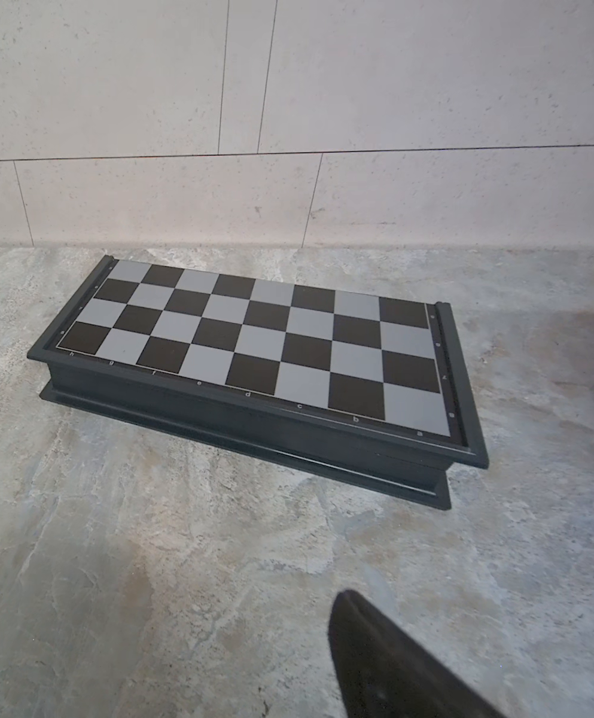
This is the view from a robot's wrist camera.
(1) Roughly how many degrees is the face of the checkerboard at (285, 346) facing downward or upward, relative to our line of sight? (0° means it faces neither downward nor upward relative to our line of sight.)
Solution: Up by 50°
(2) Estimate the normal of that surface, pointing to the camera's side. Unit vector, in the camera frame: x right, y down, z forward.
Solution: [0.17, -0.73, -0.66]
